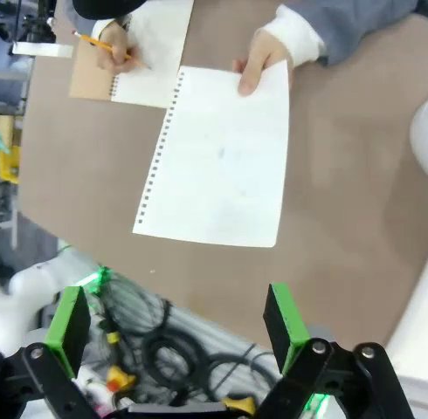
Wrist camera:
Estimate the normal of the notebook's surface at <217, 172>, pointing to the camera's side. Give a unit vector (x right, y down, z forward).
(-0.18, -0.40, -0.90)
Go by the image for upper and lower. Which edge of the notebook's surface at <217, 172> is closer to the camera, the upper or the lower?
Lower.
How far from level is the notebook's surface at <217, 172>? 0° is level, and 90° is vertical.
36 degrees.
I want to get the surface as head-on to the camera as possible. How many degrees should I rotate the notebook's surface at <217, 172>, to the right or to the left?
Turn it right by 11 degrees.
